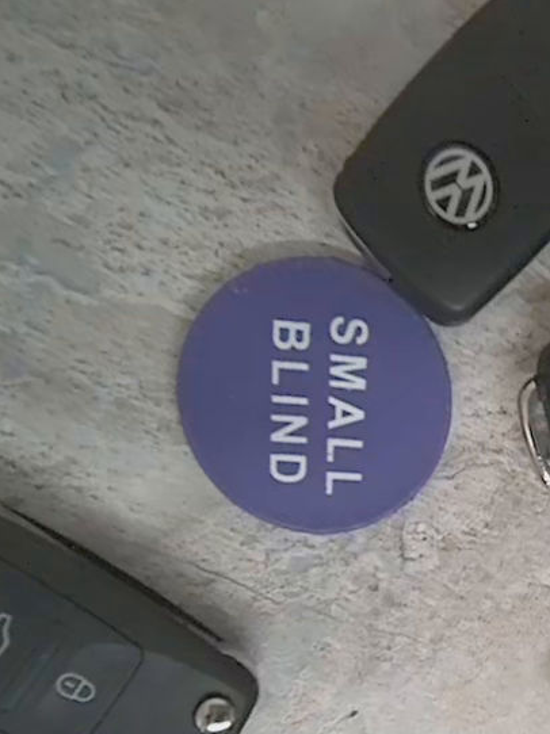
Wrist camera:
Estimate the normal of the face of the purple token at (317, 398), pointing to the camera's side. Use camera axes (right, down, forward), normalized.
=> [-0.01, 0.04, -1.00]
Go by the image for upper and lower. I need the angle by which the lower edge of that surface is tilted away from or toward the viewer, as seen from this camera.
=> Away from the viewer by 4°
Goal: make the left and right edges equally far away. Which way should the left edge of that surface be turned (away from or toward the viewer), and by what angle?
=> Turn it away from the viewer by 2°
